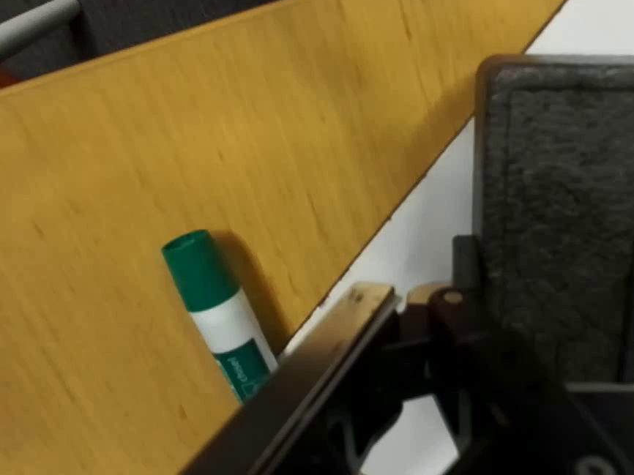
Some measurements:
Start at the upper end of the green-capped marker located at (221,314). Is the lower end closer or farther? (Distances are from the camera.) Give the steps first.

Ends: lower (263,390); upper (179,236)
Axis, upper to lower (right, down, forward): (0.40, 0.89, 0.22)
Result: Farther.

